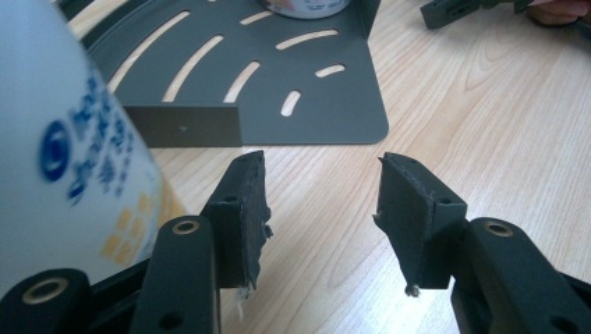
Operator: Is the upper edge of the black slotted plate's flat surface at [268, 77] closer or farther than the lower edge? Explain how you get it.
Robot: Normal (right, down, forward): x=0.09, y=-0.47, z=-0.88
Result: Farther
